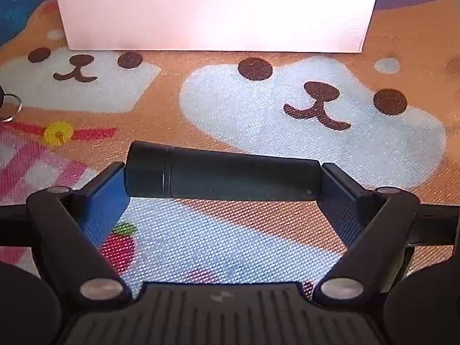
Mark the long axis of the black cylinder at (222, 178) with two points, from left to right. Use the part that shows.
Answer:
(125, 170) and (320, 183)
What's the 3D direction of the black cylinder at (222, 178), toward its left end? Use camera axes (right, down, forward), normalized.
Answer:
(-0.99, -0.07, -0.16)
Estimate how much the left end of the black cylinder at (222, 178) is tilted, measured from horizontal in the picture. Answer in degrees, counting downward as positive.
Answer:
-4
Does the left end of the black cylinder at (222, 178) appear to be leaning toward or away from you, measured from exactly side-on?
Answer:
toward
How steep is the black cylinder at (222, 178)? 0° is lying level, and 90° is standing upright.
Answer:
6 deg
